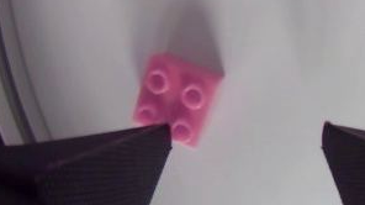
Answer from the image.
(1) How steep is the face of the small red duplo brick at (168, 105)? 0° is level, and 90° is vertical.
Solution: 0 degrees
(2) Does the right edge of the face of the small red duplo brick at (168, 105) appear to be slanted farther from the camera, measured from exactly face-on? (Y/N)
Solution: N
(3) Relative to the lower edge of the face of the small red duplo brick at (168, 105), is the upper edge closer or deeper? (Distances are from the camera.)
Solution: Closer
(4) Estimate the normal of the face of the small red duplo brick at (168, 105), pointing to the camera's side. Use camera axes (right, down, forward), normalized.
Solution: (-0.28, 0.25, -0.93)
